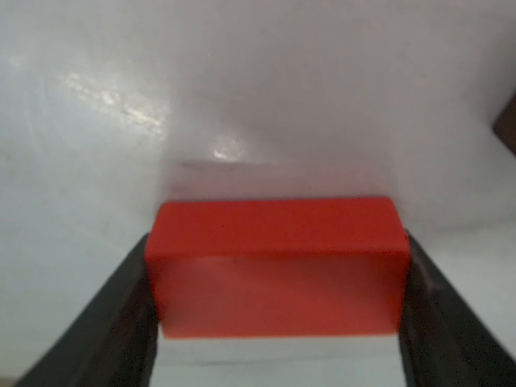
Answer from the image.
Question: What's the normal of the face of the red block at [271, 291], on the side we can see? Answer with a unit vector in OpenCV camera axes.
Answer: (-0.04, 0.66, -0.75)

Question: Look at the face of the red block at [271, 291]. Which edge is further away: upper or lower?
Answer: Lower

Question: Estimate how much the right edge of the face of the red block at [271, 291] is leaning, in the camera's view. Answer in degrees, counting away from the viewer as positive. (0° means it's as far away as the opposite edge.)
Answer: 0

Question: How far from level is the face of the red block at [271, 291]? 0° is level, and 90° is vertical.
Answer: 1 degree

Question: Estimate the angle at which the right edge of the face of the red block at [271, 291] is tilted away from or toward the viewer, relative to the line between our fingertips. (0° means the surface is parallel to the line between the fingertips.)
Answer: 0 degrees

